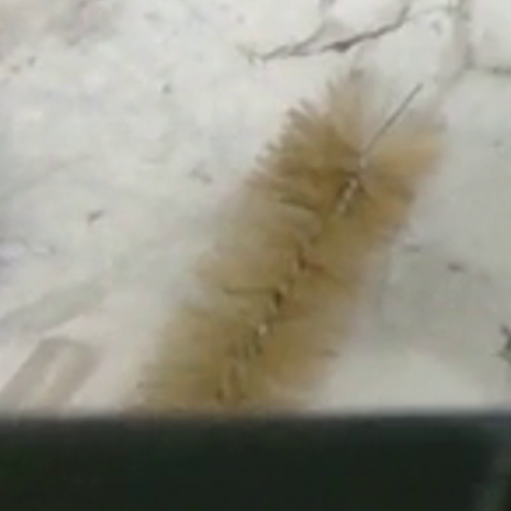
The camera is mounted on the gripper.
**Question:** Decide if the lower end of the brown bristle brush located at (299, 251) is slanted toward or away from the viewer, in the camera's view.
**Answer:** Toward

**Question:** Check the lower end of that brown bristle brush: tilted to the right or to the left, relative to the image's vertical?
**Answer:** Left

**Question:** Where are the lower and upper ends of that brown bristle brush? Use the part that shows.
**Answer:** (200, 426) and (391, 90)

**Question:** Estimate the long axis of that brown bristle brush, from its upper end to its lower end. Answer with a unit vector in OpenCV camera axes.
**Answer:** (-0.41, 0.86, -0.30)

